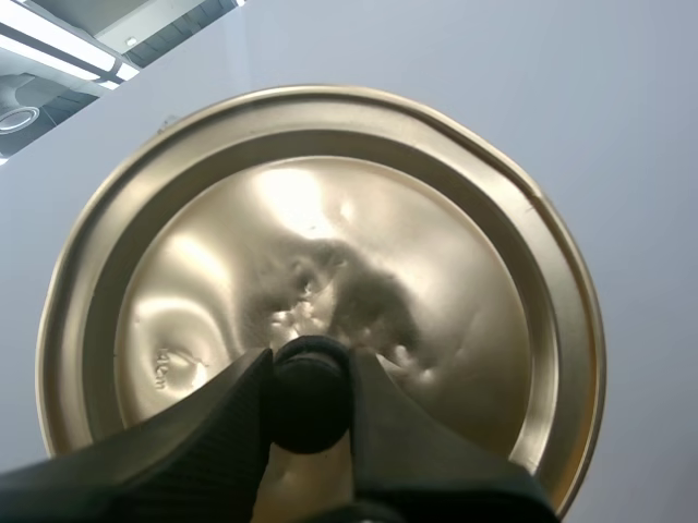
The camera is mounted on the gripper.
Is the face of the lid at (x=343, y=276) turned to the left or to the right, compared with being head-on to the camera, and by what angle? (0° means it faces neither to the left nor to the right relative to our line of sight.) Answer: 3° left
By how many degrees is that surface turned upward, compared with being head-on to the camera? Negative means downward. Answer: 2
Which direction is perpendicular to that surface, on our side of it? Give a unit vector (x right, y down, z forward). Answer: (-0.04, -0.07, -1.00)
